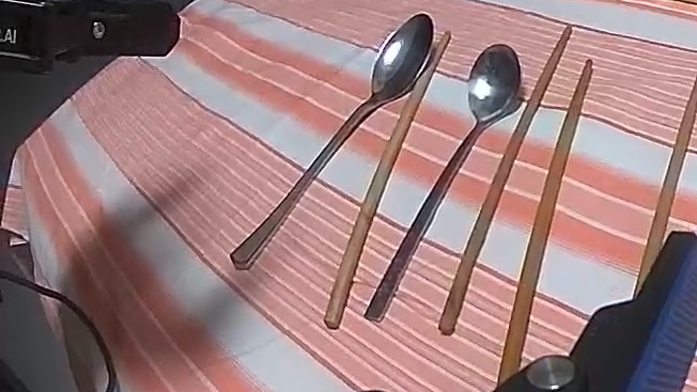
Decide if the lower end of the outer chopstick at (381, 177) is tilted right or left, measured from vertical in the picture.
left
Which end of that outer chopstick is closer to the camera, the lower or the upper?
lower
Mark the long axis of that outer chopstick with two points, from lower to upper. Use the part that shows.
(329, 328) and (448, 31)
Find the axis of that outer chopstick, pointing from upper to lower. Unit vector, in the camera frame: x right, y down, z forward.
[-0.35, 0.70, -0.62]
